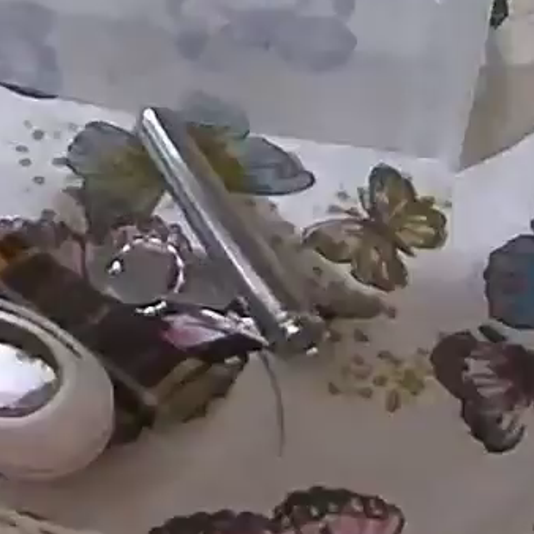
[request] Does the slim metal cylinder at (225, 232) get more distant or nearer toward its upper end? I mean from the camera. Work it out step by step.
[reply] Ends: upper (146, 108); lower (309, 352)
Axis, lower to upper (right, down, forward): (-0.45, -0.69, 0.57)
Result: More distant
